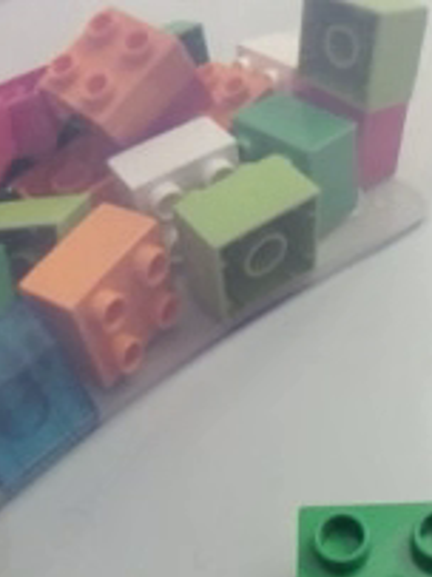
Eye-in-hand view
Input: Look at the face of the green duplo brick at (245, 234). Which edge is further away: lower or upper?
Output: lower
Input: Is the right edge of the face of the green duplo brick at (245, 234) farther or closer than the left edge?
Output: farther
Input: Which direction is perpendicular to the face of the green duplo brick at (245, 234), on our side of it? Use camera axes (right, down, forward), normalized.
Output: x=0.55, y=0.61, z=-0.57
